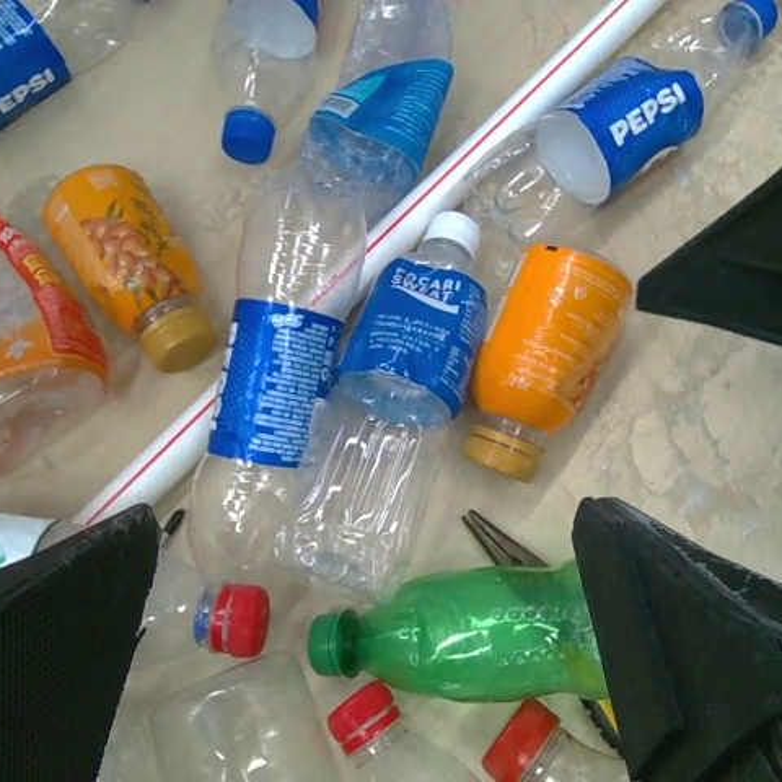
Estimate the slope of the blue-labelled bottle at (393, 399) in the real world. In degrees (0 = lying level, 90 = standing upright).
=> 4 degrees.
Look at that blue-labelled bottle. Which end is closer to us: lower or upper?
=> Lower.
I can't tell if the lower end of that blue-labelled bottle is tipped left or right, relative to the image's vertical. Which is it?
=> Left.
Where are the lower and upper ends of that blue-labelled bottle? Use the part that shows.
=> (330, 587) and (456, 212)
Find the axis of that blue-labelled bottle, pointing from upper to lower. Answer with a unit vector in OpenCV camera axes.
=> [-0.31, 0.90, -0.30]
